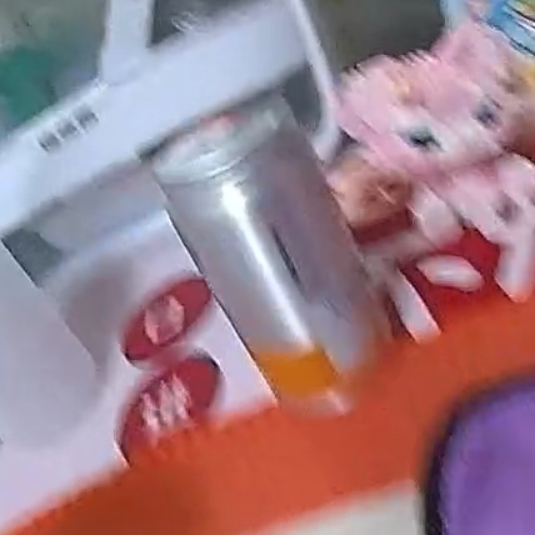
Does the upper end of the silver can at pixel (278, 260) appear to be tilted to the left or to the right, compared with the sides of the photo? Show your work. Ends: upper (209, 118); lower (351, 403)
Result: To the left.
